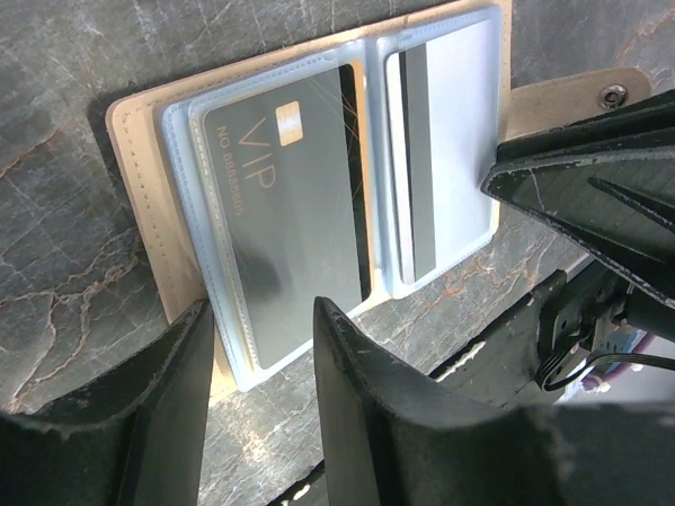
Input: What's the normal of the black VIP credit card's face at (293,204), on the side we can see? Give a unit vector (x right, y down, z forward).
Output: [0.66, 0.32, -0.68]
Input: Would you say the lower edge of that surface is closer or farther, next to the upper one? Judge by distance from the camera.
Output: Farther.
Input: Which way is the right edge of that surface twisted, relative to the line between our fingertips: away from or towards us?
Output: Away from us.
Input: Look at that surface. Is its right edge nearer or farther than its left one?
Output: Farther.
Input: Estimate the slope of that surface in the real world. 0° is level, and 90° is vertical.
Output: 1 degree.
